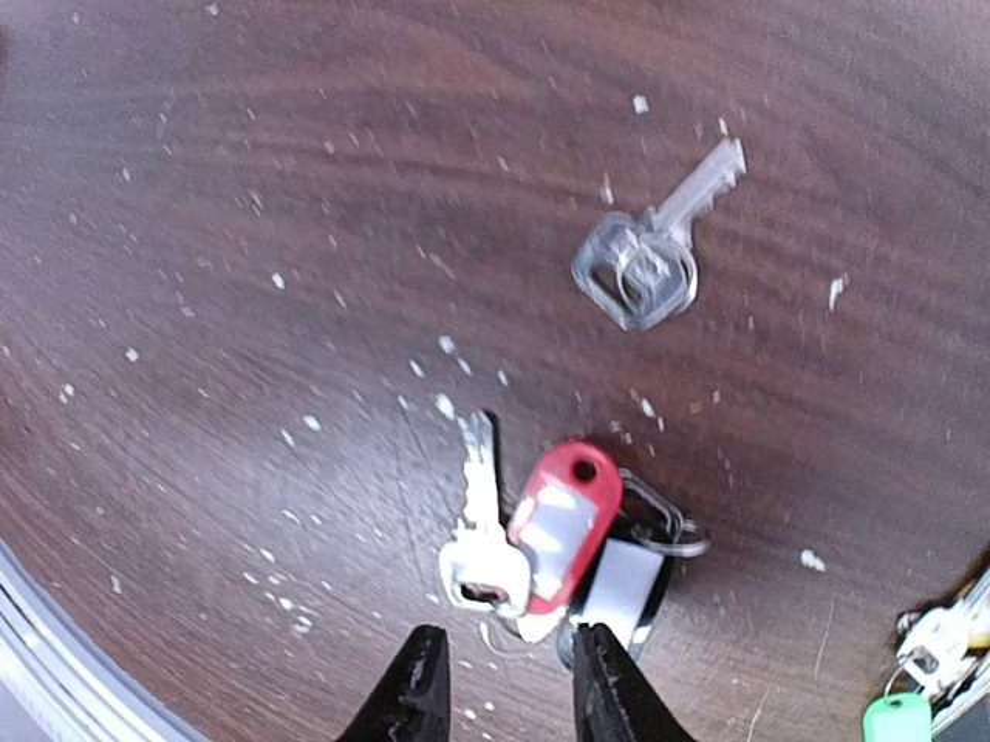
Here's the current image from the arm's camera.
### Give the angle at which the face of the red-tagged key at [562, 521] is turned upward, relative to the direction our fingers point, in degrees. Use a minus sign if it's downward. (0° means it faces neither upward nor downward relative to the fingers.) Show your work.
Normal (right, down, forward): [-0.35, 0.03, -0.93]
Fingers: [0.01, -0.40, 0.92]
Result: 22

